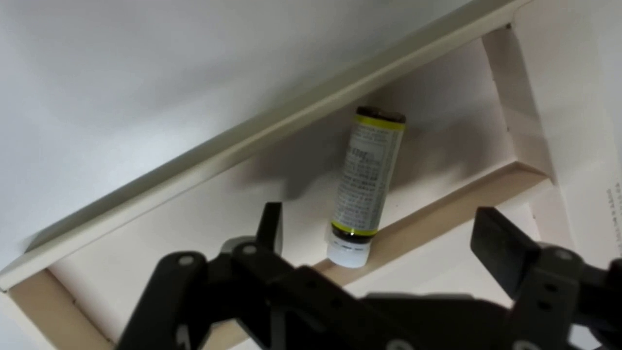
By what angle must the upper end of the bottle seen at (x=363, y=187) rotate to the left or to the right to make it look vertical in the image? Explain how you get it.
Ends: upper (x=380, y=108); lower (x=346, y=267)
Result: turn it 12 degrees left
